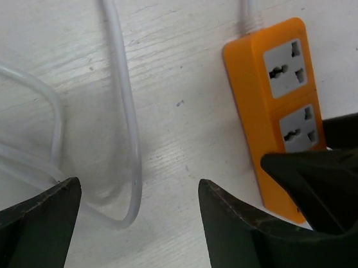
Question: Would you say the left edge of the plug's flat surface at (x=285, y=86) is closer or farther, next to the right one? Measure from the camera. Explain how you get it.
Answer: Normal (right, down, forward): x=0.40, y=0.09, z=-0.91
Result: closer

